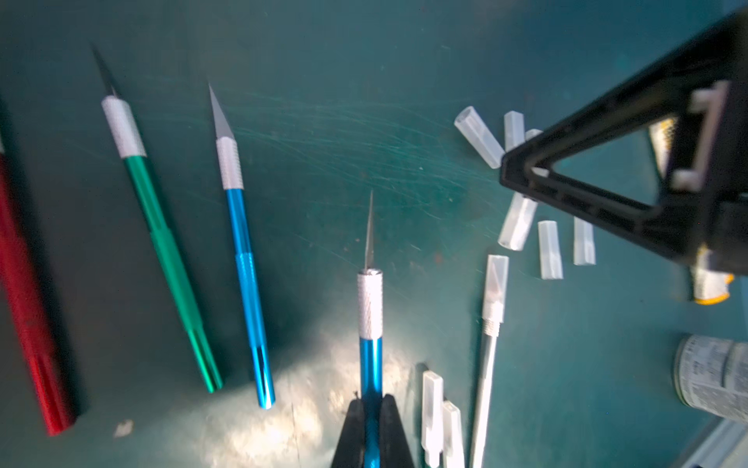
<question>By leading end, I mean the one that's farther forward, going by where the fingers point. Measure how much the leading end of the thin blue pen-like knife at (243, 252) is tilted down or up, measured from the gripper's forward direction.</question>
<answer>up by 67°</answer>
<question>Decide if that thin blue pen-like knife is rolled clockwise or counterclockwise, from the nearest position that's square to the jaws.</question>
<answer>counterclockwise</answer>
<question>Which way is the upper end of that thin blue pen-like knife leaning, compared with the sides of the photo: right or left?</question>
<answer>left</answer>
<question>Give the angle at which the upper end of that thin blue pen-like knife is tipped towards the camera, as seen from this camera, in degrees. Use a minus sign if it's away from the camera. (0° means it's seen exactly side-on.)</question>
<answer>0</answer>
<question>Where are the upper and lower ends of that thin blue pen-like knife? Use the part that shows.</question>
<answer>(217, 85) and (268, 409)</answer>
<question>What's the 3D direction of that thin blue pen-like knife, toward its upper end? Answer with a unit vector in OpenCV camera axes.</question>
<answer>(-0.14, -0.99, -0.01)</answer>
